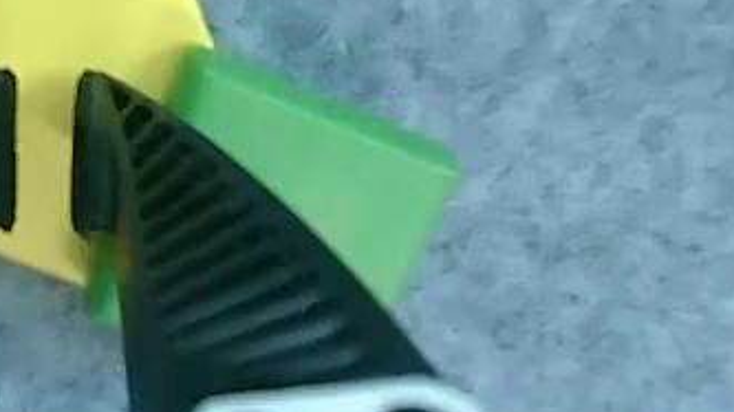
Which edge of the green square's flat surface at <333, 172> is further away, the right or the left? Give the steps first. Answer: Normal (right, down, forward): (0.27, 0.42, -0.87)
Result: right
